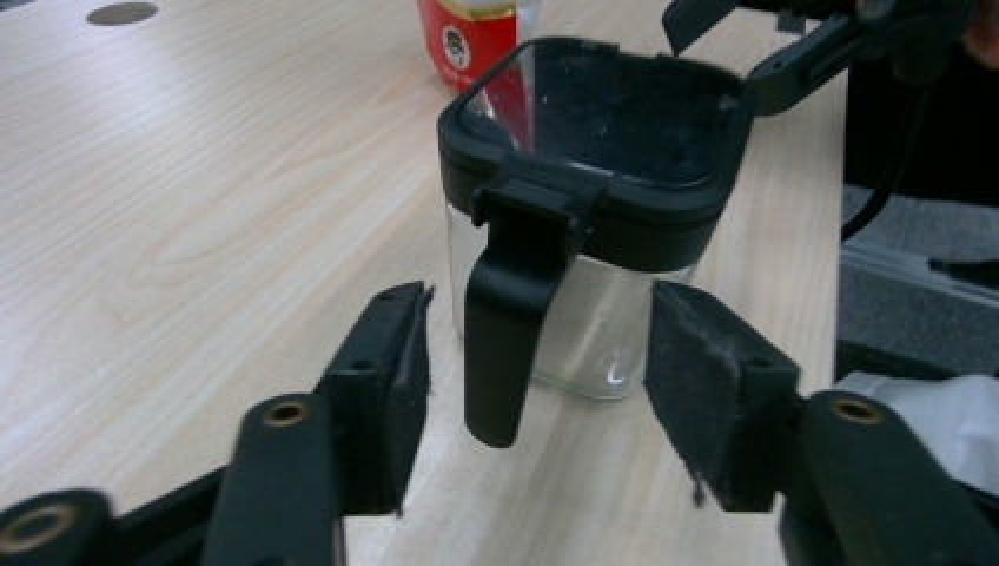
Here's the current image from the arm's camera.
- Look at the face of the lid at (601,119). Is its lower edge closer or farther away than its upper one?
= Closer.
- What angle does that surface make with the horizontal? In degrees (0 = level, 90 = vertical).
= 2 degrees.
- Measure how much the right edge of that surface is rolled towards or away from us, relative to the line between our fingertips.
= 0 degrees.
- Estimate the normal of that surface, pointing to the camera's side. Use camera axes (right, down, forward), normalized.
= (-0.01, -0.65, -0.76)
